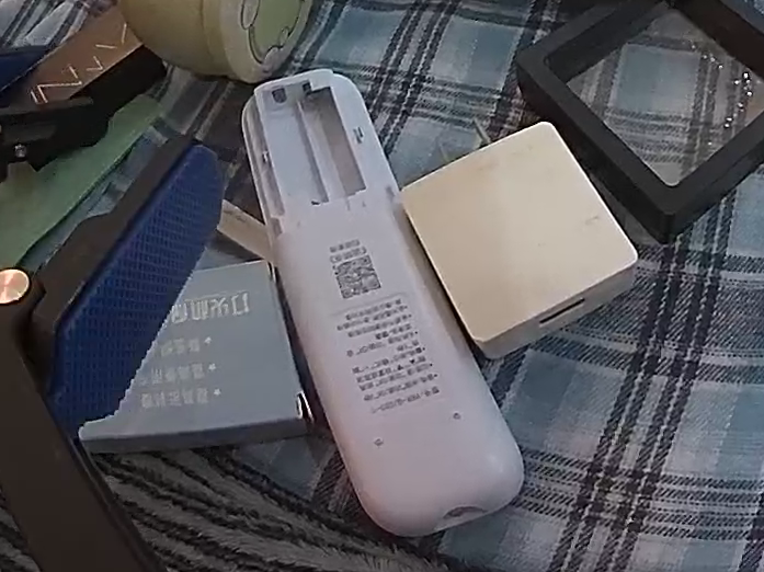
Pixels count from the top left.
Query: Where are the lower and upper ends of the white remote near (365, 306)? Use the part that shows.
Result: (461, 523) and (289, 76)
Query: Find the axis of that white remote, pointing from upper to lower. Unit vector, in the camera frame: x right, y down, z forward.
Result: [0.31, 0.84, -0.44]
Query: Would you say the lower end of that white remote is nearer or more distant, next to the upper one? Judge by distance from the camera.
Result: nearer
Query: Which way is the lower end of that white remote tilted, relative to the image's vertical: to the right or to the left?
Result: to the right
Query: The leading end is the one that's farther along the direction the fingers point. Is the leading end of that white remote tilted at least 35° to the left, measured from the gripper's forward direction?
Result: no
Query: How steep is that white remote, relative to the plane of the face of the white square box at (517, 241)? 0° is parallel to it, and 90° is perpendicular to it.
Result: 2°
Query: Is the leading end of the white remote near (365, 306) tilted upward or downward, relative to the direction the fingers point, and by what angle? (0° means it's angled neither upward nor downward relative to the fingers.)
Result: 22° upward
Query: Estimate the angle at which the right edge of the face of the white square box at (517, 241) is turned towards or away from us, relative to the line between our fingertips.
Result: 9° towards us
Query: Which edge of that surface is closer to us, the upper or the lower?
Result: the lower edge
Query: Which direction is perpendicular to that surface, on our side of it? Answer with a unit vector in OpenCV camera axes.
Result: [-0.28, -0.32, -0.90]
